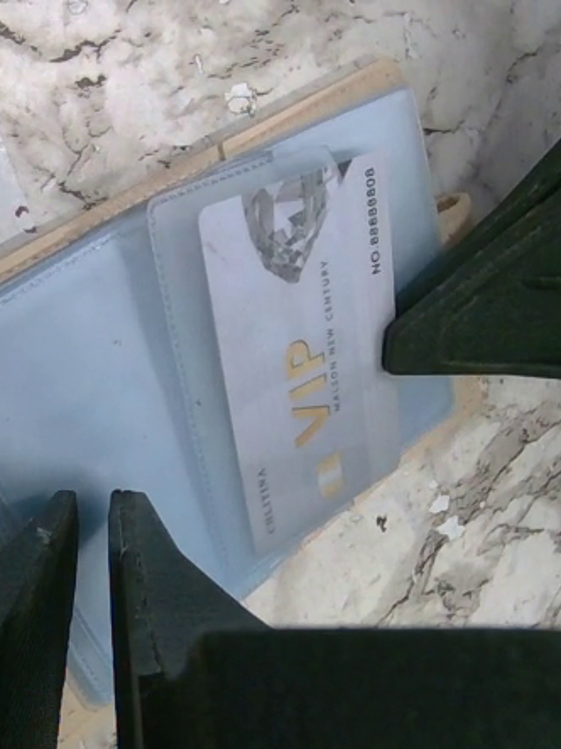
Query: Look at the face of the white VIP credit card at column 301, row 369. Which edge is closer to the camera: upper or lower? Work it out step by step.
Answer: Normal (right, down, forward): x=0.67, y=0.18, z=-0.71
Result: upper
